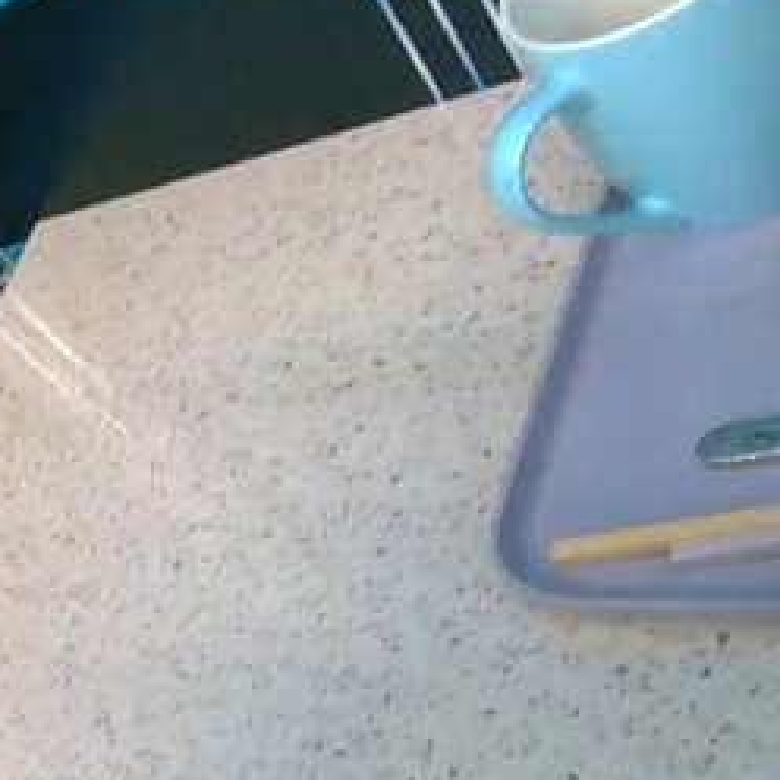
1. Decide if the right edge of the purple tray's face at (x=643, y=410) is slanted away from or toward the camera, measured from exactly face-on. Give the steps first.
Normal (right, down, forward): (-0.44, -0.59, -0.68)
Result: toward
